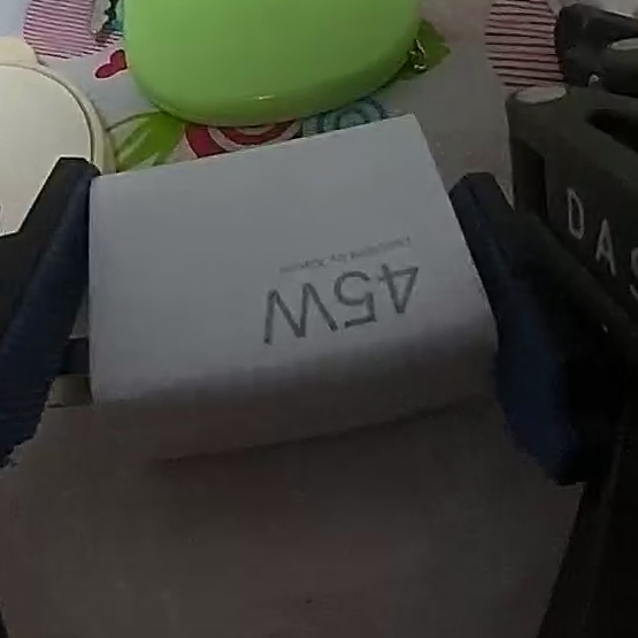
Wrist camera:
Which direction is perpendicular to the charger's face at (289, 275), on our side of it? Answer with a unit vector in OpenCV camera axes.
[-0.08, -0.41, -0.91]

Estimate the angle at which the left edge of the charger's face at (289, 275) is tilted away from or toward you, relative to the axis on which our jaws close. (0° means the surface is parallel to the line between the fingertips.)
9 degrees away

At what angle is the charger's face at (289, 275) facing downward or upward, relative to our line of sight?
28 degrees up

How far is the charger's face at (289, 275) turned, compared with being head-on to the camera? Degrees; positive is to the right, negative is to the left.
-7

